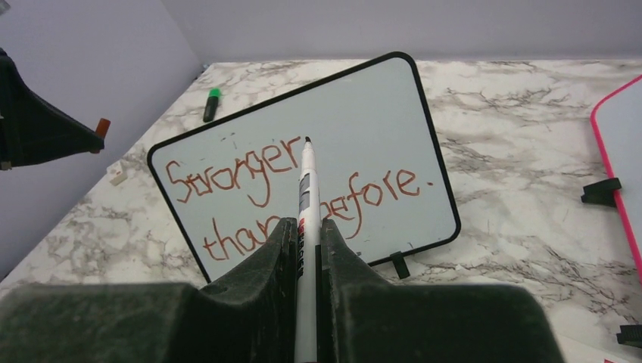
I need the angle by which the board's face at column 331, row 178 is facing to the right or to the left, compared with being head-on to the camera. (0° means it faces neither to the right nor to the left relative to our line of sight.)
left by 2°
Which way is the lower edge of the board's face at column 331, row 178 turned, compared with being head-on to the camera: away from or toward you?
away
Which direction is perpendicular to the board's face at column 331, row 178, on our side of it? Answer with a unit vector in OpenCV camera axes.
(-0.06, 0.25, -0.97)
